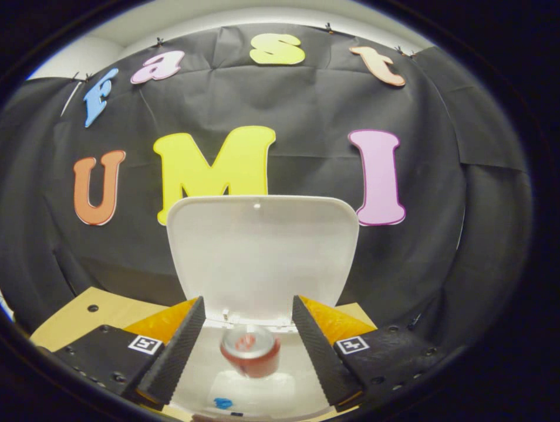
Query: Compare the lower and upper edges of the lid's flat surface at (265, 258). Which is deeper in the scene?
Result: Lower
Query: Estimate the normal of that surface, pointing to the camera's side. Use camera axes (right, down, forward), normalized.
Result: (0.02, 0.29, -0.96)
